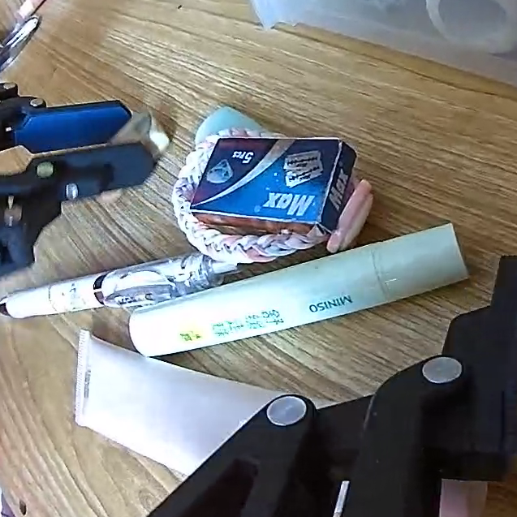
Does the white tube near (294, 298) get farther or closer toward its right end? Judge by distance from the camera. closer
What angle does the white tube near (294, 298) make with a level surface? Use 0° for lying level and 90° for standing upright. 1 deg
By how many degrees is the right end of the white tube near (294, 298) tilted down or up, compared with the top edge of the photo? 15 deg up
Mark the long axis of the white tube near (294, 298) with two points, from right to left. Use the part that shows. (460, 249) and (131, 339)
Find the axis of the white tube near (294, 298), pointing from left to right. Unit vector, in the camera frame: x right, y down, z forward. [0.88, -0.27, -0.39]
